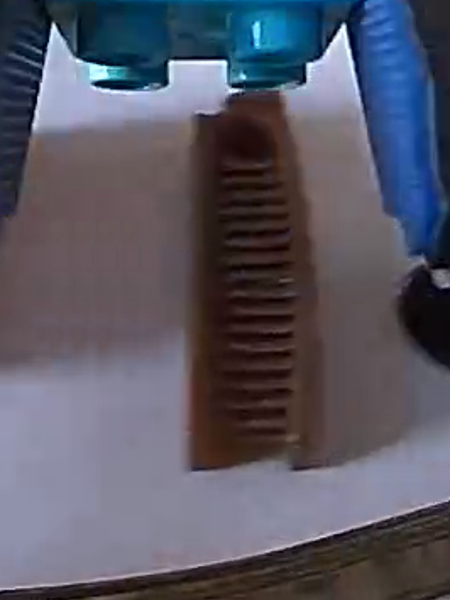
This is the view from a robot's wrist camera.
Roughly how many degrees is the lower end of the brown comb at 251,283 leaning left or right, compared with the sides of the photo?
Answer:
right by 1 degree
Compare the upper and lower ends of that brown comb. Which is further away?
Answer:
upper
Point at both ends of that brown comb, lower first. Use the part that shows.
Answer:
256,468 and 246,95
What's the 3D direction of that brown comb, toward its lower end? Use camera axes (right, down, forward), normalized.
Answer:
x=0.01, y=0.84, z=-0.54
